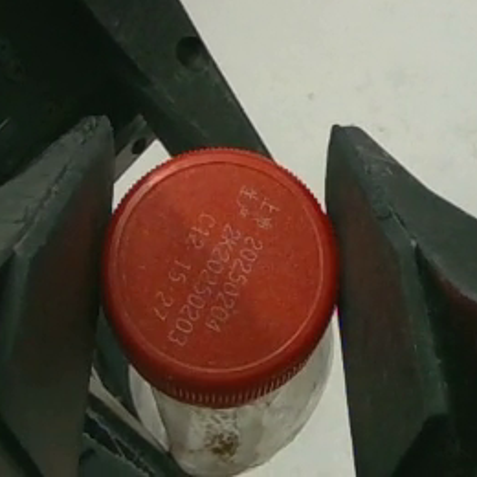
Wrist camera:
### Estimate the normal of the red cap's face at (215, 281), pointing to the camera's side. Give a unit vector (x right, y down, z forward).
x=0.02, y=-0.24, z=-0.97

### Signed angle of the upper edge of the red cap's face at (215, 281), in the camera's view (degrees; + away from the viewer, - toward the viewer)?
11

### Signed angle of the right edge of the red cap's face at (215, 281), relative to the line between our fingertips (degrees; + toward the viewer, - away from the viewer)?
0

